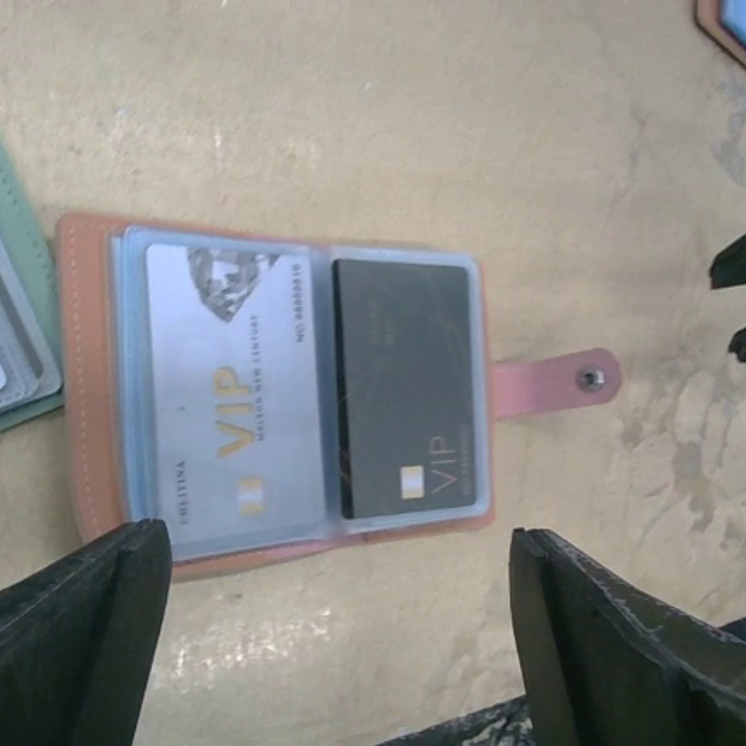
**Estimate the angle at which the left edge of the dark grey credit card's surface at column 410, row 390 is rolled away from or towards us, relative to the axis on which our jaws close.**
28 deg towards us

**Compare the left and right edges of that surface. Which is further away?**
the right edge

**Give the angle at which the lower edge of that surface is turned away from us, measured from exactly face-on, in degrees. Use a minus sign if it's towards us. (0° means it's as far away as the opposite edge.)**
-3

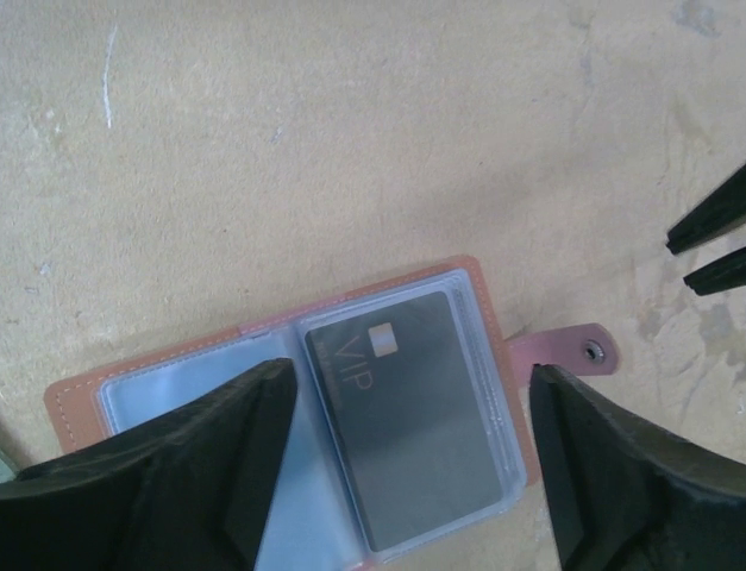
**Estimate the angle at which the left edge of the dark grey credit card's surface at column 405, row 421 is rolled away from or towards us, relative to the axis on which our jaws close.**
16 deg towards us

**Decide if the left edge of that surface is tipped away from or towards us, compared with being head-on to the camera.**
towards us

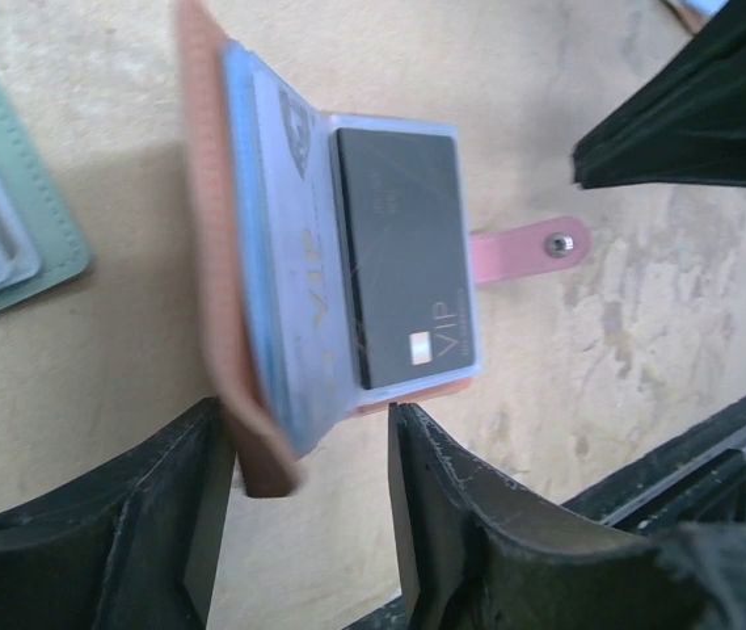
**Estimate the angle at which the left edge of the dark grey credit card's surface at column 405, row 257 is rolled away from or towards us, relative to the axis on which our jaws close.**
35 deg towards us

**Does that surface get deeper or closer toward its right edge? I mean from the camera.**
deeper

